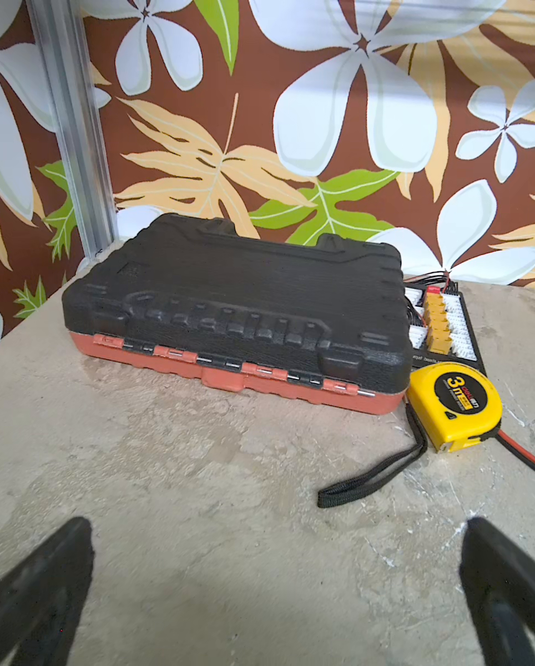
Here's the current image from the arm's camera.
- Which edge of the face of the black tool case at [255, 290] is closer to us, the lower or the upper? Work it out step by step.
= Normal (right, down, forward): (0.05, -0.81, -0.58)
Result: lower
